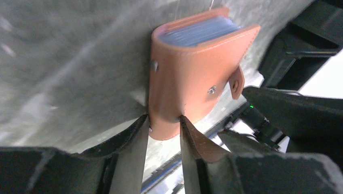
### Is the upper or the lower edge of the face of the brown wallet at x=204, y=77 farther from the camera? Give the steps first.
Normal (right, down, forward): x=0.54, y=0.70, z=-0.47
Result: lower

